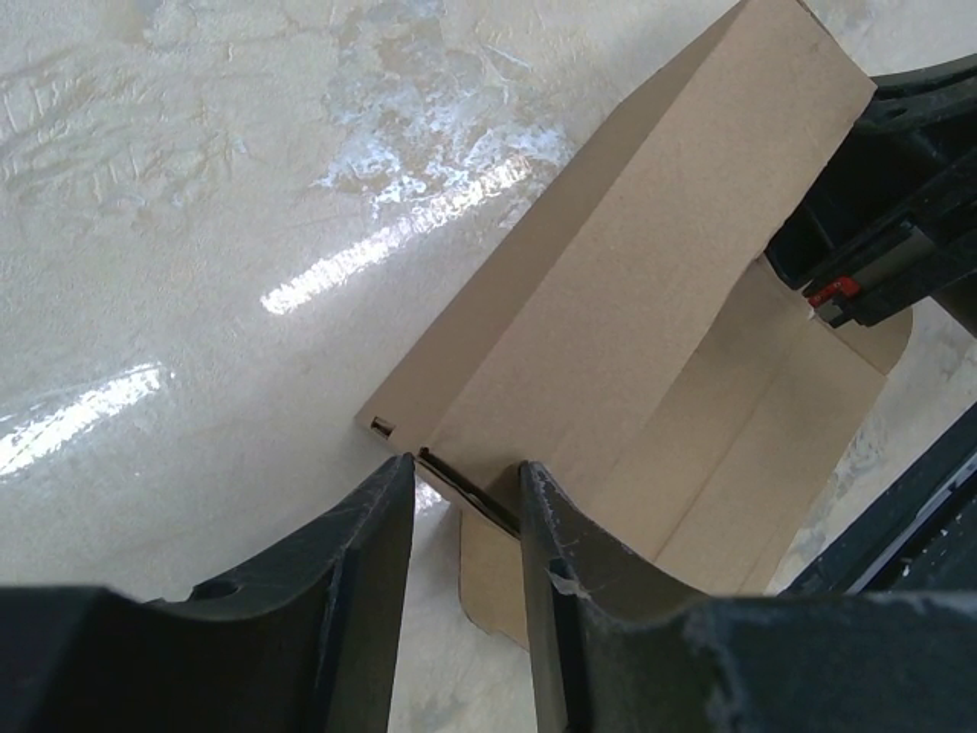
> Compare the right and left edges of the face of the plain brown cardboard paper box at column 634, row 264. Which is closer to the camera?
the left edge
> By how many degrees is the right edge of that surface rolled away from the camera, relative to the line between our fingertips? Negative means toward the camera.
15
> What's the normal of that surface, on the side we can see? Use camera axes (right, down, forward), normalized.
x=0.25, y=-0.02, z=-0.97
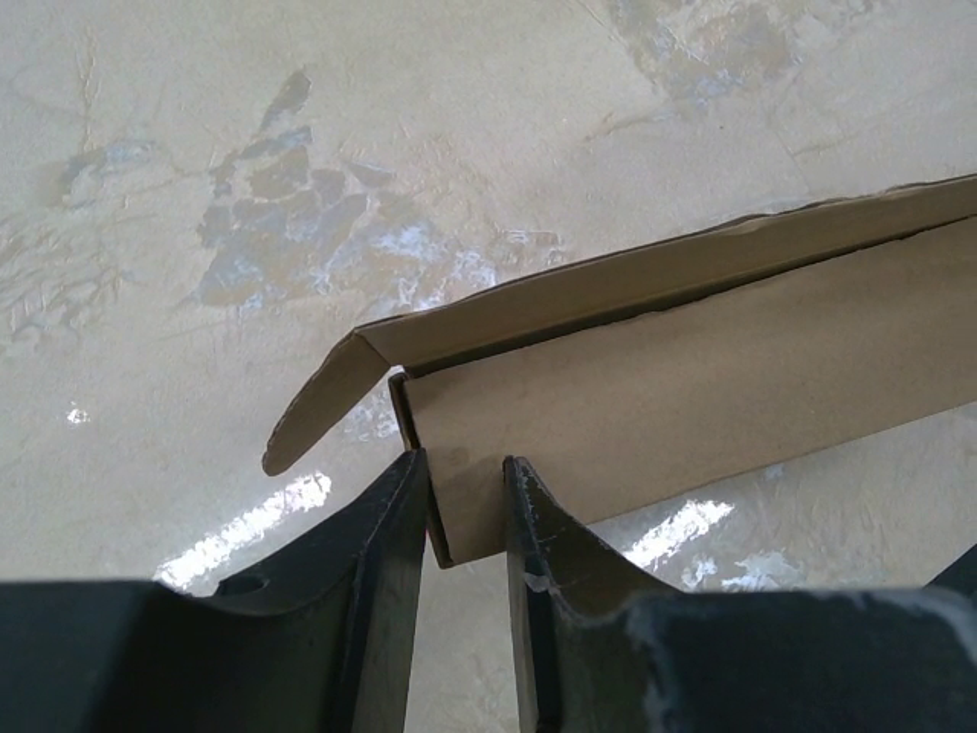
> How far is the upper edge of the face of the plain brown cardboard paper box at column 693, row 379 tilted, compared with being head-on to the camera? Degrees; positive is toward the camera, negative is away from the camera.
-7
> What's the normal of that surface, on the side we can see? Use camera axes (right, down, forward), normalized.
x=0.03, y=-0.13, z=-0.99
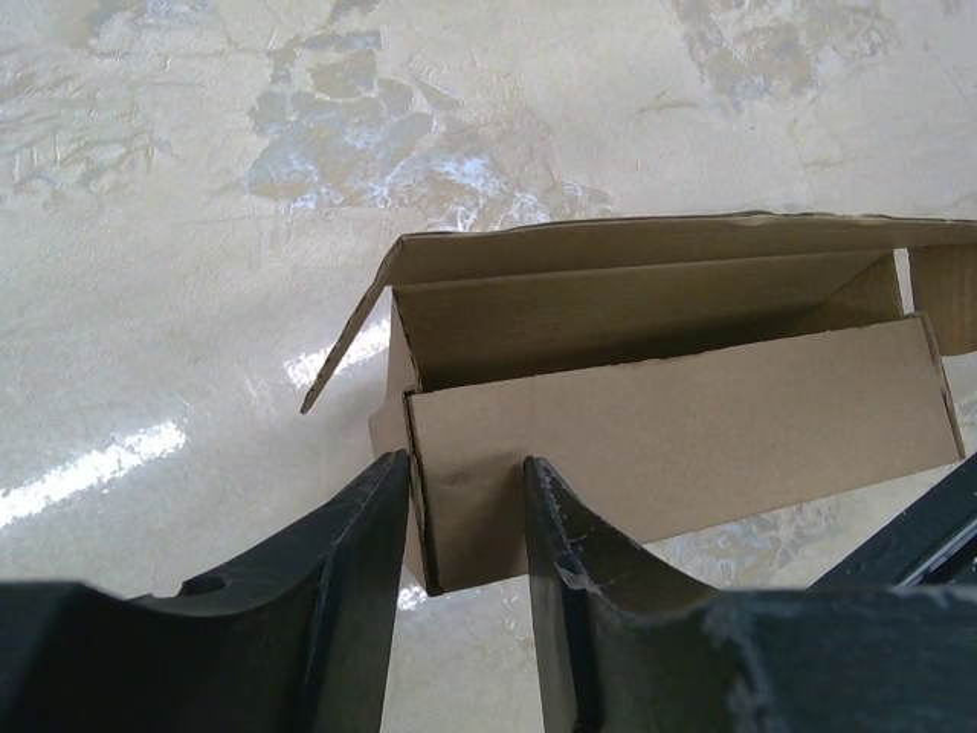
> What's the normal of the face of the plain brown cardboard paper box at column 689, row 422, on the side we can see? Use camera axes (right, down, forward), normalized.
x=0.23, y=-0.16, z=-0.96
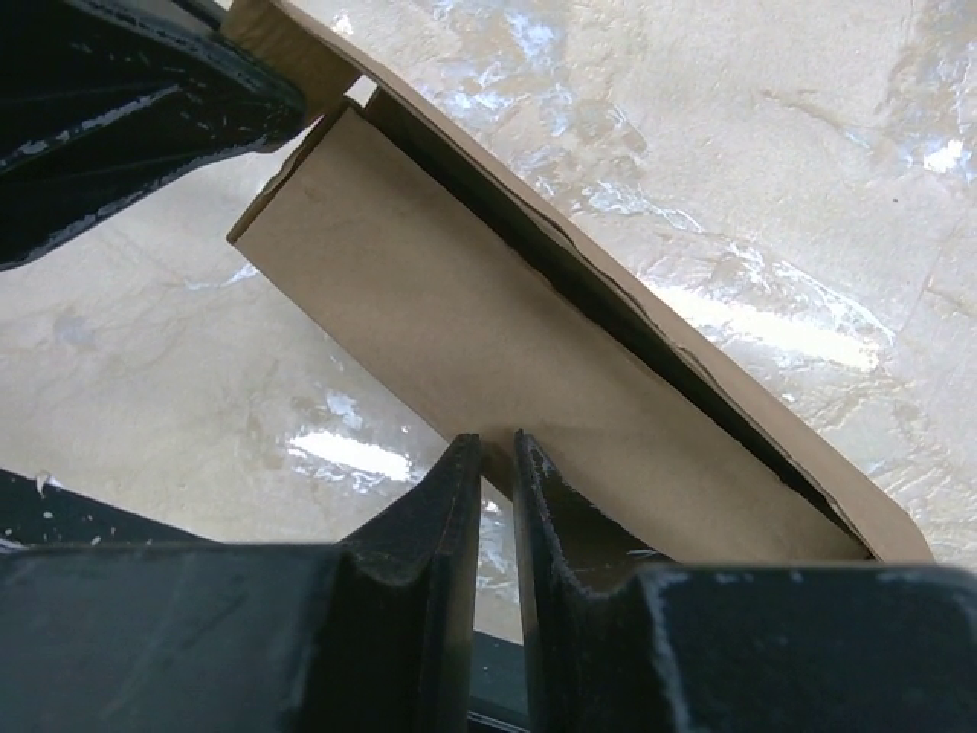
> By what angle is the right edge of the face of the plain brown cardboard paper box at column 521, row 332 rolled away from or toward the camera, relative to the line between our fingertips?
toward the camera by 6 degrees
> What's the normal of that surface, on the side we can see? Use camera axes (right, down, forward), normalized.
x=-0.13, y=-0.01, z=-0.99
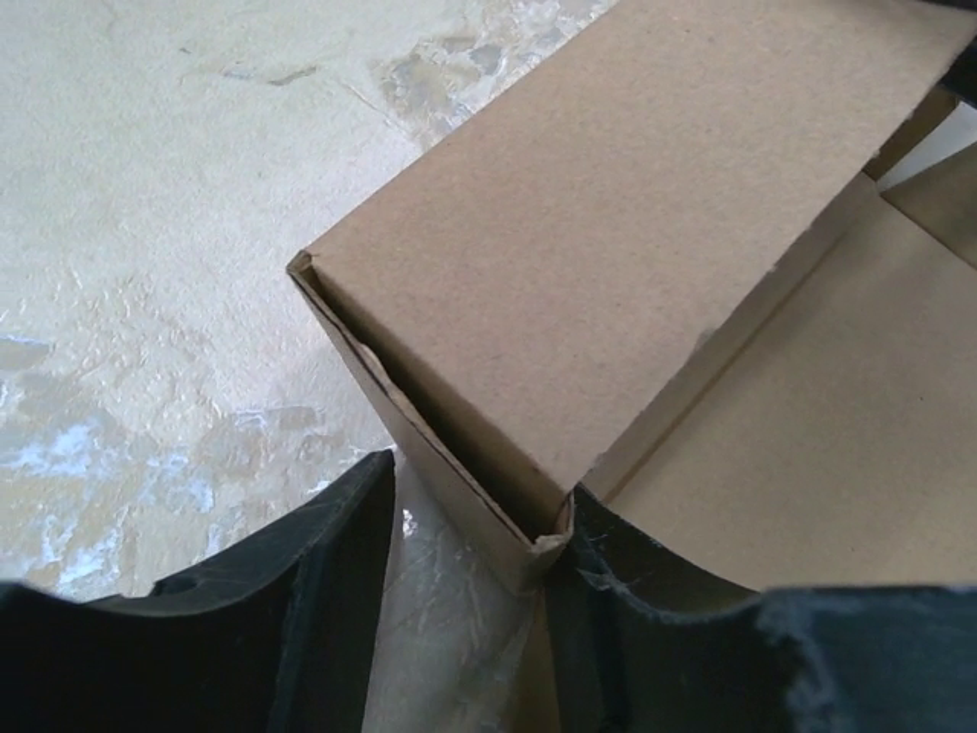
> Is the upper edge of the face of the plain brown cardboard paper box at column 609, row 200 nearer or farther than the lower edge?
farther
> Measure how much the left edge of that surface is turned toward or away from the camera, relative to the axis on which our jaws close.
away from the camera by 8 degrees
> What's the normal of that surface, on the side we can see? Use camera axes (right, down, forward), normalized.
x=-0.14, y=-0.35, z=-0.93
